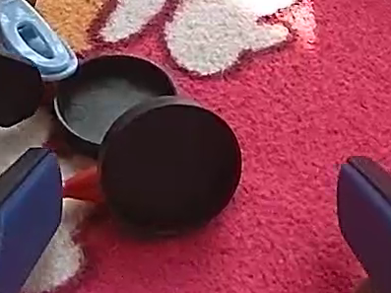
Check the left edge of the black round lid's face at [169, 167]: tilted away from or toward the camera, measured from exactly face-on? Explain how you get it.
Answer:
Normal (right, down, forward): [0.24, 0.44, -0.86]
Result: Toward.
